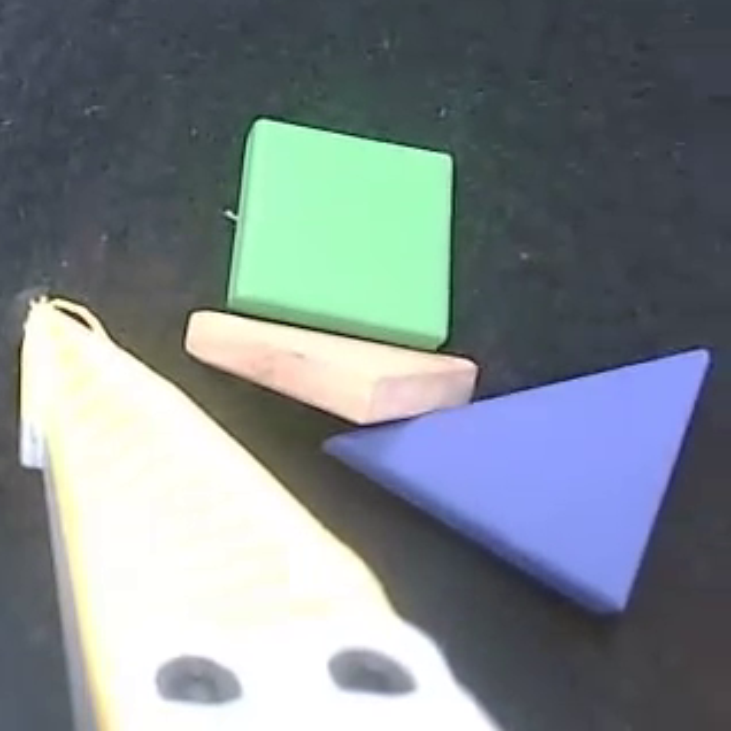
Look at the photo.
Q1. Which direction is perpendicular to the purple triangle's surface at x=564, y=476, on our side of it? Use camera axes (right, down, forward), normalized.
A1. x=0.27, y=-0.22, z=-0.94

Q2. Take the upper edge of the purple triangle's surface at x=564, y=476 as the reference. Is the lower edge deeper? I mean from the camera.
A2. No

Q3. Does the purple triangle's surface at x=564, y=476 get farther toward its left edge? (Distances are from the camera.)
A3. No

